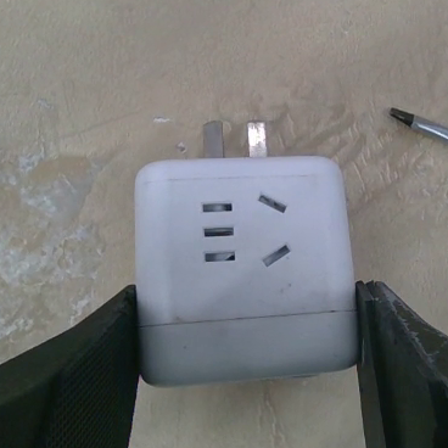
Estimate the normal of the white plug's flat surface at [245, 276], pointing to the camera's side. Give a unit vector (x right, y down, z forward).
x=0.02, y=-0.11, z=-0.99

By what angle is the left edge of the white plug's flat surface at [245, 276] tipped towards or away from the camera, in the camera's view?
Towards by 3 degrees.

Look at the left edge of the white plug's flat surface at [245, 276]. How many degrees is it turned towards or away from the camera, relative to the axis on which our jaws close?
Towards by 7 degrees.

